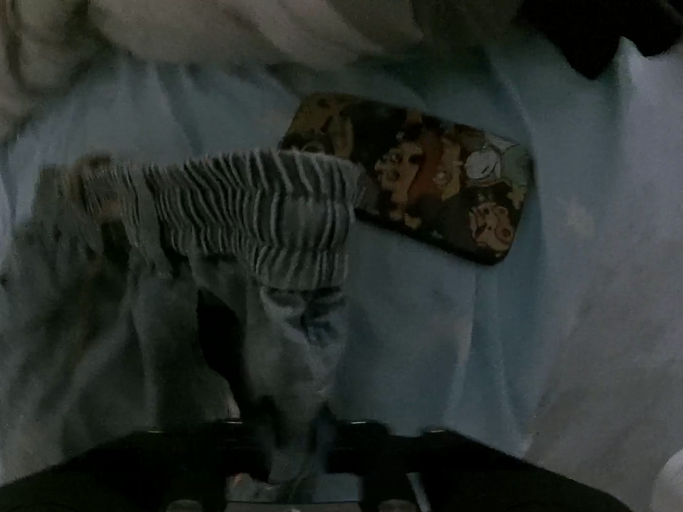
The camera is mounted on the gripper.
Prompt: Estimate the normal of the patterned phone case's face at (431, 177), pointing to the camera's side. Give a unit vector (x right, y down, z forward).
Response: x=-0.27, y=-0.21, z=-0.94

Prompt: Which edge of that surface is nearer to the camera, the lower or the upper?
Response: the lower edge

